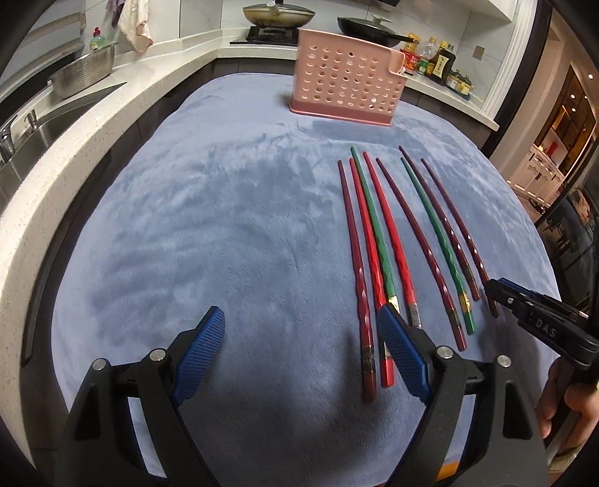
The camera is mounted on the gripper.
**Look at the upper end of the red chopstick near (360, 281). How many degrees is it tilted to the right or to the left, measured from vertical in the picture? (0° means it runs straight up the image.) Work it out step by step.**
Ends: upper (339, 160); lower (370, 402)
Result: left by 7°

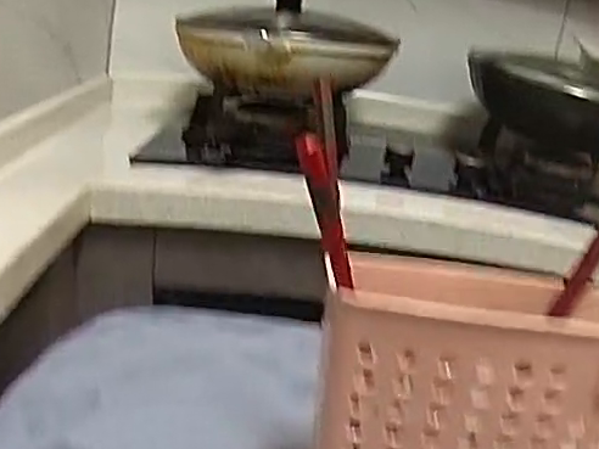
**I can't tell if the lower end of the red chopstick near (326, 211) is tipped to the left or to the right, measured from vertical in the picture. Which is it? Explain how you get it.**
Ends: lower (346, 291); upper (307, 132)
Result: right

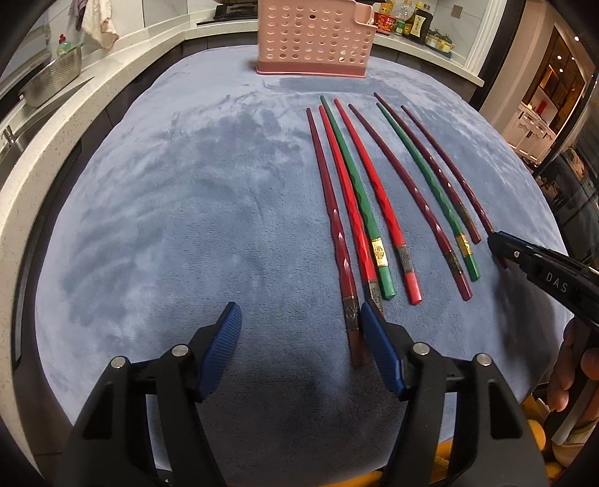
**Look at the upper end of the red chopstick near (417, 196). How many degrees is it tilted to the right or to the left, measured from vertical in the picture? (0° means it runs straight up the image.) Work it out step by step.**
Ends: upper (349, 104); lower (468, 299)
Result: left by 32°

